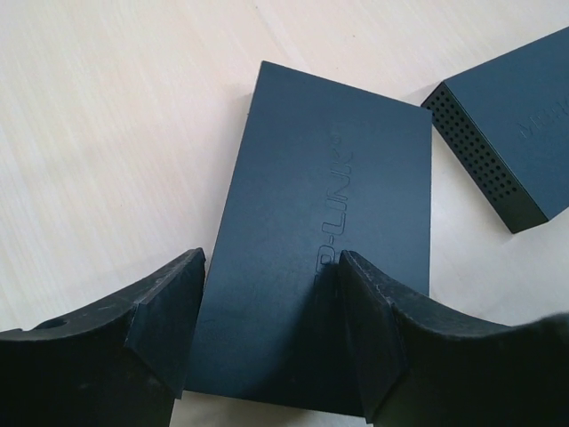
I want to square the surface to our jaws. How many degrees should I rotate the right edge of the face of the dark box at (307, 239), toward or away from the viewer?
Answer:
turn it 13° toward the viewer
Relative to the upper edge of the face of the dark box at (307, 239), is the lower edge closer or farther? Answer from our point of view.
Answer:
closer
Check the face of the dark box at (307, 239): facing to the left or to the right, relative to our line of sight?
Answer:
to the right
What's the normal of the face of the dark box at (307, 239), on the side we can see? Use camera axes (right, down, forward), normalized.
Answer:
(0.21, -0.33, -0.92)
